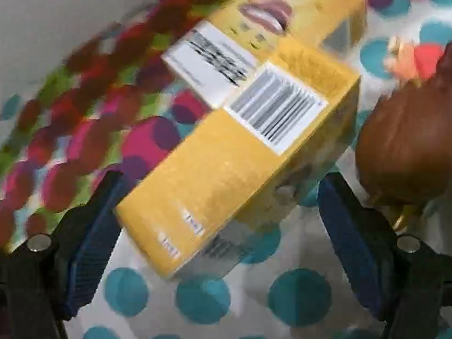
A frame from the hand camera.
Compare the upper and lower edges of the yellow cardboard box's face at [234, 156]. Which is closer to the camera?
lower
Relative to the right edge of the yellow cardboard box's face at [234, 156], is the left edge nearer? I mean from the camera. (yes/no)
no
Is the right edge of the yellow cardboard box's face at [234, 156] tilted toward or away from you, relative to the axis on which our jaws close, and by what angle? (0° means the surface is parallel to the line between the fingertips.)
17° toward
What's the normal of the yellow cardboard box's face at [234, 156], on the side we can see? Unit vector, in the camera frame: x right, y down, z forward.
(-0.27, -0.28, -0.92)
